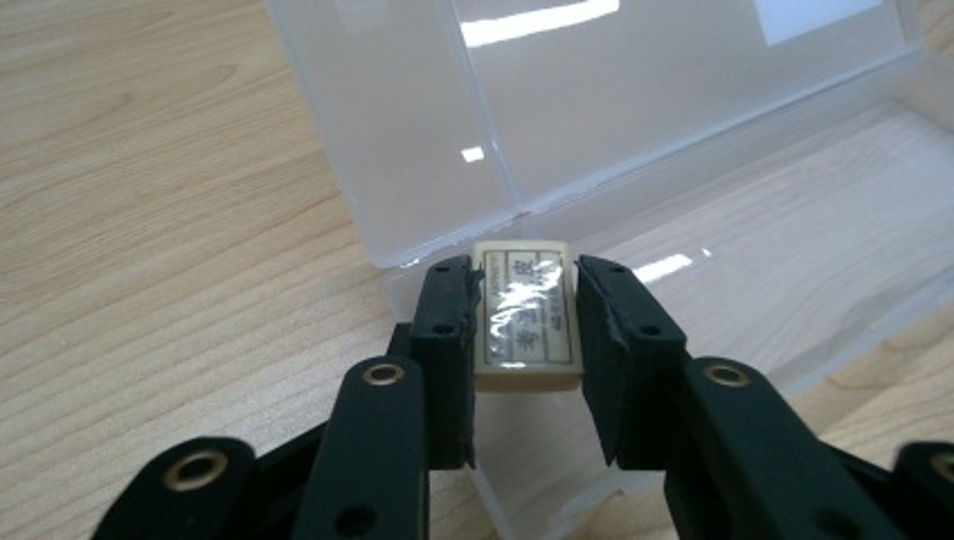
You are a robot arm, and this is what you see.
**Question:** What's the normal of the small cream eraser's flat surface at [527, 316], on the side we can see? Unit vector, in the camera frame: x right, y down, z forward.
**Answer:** [0.04, -0.55, -0.84]

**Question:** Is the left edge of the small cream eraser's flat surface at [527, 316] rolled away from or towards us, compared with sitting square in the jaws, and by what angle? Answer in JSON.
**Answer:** {"direction": "towards", "degrees": 2}

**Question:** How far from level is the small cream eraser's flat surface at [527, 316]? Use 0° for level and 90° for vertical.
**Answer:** 4 deg

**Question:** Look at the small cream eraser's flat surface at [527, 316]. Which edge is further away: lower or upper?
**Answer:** the upper edge

